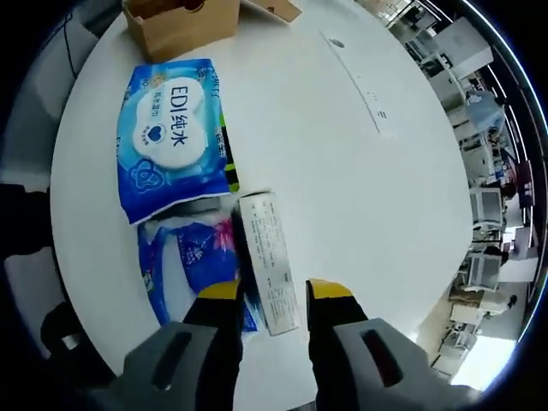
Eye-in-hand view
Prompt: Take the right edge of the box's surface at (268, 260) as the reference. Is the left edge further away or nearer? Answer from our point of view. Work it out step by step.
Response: Normal (right, down, forward): [0.27, -0.10, -0.96]
Result: Nearer.

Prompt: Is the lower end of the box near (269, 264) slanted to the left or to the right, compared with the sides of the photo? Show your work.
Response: Ends: lower (286, 332); upper (253, 194)
Result: To the right.

